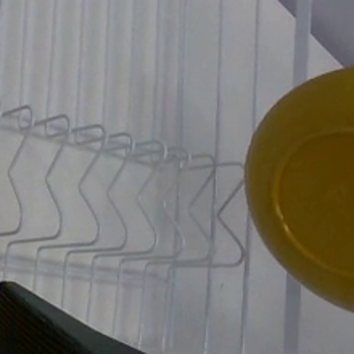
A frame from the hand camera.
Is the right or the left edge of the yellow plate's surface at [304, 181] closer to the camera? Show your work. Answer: Normal (right, down, forward): [-0.42, 0.20, -0.88]
Result: Right.
